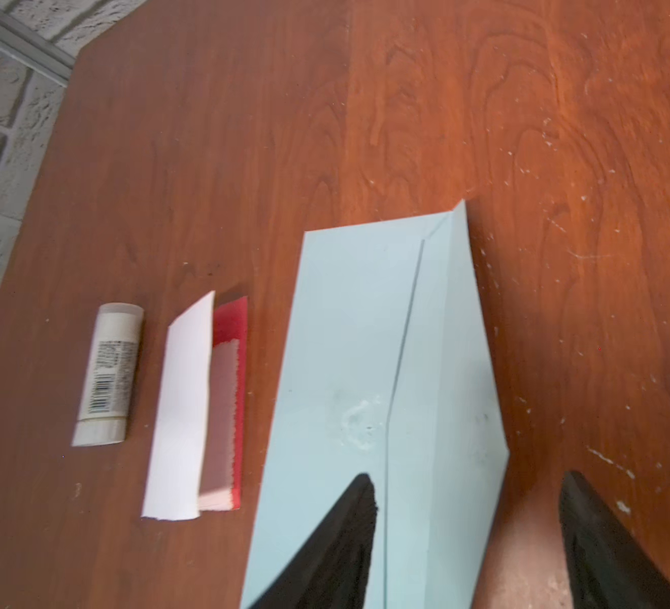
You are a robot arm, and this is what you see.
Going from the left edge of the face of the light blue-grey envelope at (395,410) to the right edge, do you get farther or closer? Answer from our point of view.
Closer
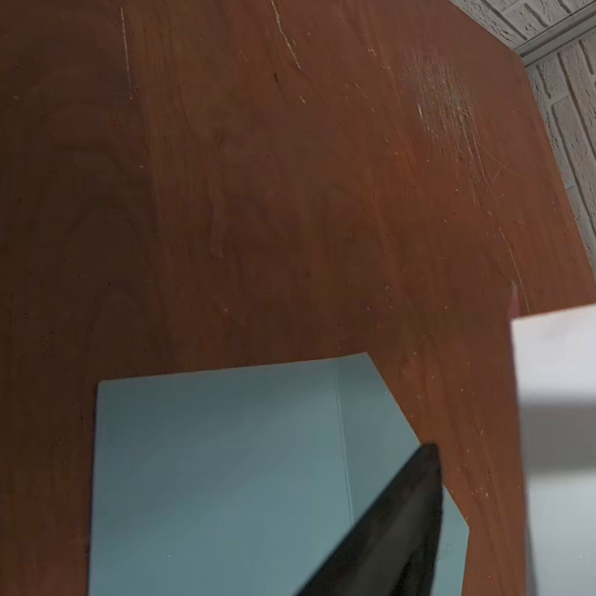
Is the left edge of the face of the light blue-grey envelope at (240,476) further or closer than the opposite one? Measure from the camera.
Closer
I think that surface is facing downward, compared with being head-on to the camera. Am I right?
No
